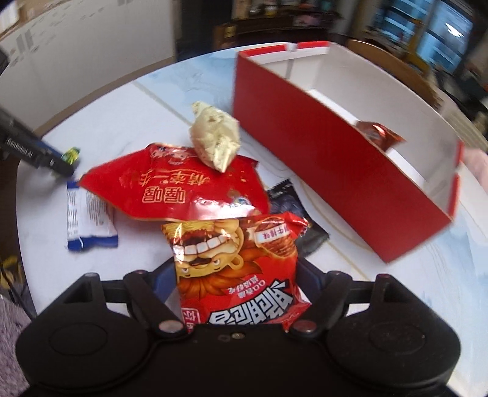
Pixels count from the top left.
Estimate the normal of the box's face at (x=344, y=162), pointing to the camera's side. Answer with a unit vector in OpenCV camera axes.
(-0.76, 0.55, -0.35)
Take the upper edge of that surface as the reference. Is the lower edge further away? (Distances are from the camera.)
yep
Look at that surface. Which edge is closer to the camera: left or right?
right
